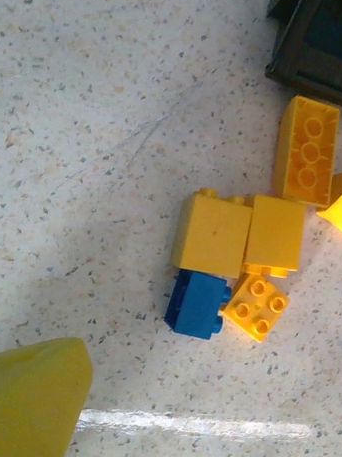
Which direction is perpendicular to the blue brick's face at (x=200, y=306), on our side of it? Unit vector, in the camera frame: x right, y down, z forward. (0.13, -0.02, -0.99)
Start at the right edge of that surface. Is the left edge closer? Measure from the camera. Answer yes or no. Yes.
